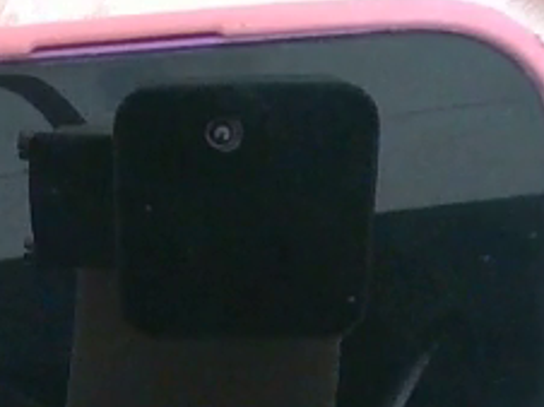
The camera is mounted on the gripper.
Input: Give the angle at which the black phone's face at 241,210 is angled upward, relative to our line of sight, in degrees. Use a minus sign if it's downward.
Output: 3
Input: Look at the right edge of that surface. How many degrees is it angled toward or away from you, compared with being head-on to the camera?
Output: away from me by 2 degrees
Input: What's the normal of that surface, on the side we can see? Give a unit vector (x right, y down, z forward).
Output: x=0.06, y=-0.05, z=-1.00
